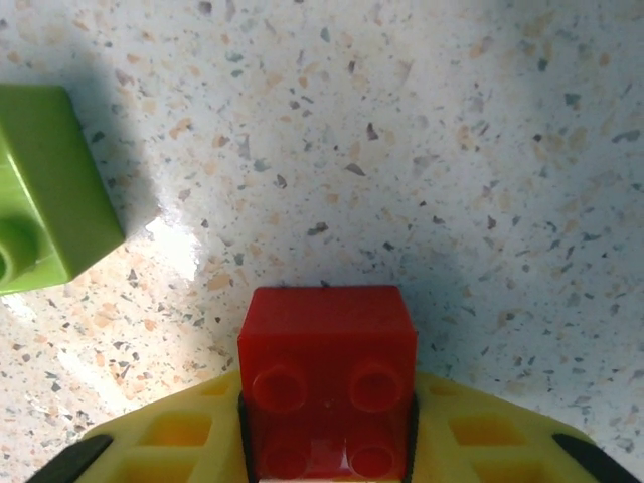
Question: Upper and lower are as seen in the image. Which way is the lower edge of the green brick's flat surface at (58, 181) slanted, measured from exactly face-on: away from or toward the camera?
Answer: Toward.

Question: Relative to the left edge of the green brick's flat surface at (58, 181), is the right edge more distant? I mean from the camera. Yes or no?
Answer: Yes.

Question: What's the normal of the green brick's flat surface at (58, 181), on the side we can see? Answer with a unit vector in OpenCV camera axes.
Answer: (0.98, -0.17, -0.08)

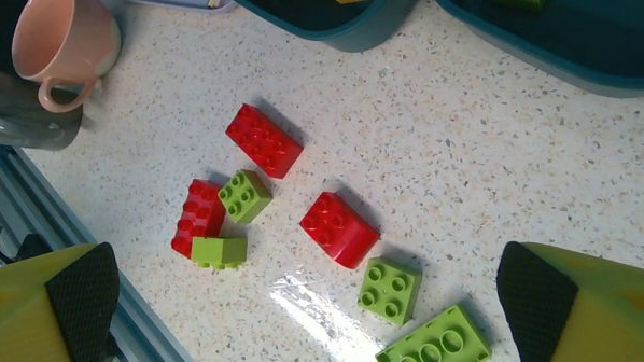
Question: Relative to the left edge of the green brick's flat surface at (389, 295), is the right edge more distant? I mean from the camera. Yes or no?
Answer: No.

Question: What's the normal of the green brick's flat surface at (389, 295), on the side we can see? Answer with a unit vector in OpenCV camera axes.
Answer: (-0.43, -0.10, -0.90)

